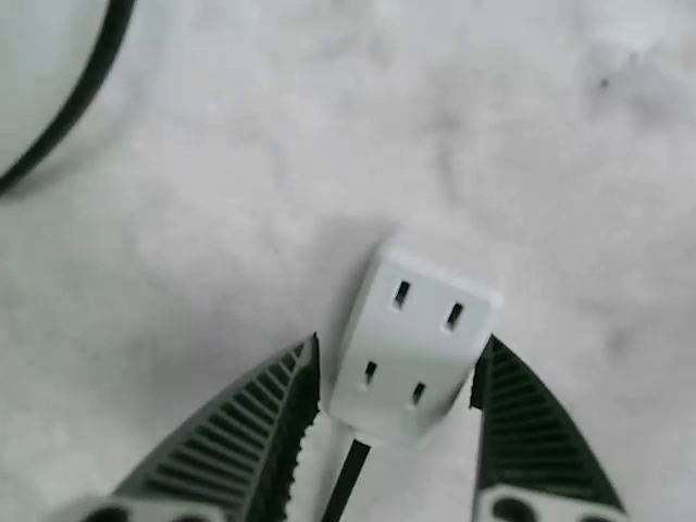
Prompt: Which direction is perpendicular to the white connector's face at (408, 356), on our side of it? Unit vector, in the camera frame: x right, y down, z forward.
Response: (-0.09, 0.40, -0.91)

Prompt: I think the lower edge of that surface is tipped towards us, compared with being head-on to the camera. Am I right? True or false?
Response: false

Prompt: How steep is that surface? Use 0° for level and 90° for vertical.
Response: 7°

